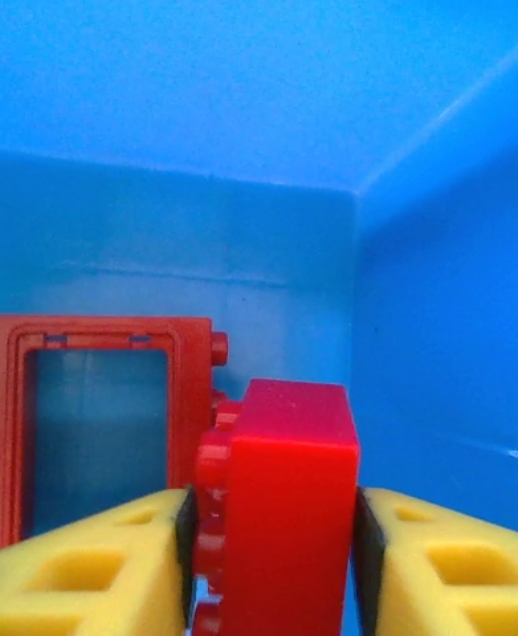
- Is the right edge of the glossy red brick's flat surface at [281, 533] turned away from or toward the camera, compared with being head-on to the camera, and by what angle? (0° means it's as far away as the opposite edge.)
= 1° toward
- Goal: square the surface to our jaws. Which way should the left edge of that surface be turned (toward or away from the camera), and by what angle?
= Turn it 2° toward the camera
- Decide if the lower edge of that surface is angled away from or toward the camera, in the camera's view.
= Away
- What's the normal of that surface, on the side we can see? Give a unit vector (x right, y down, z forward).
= x=-0.06, y=0.15, z=-0.99
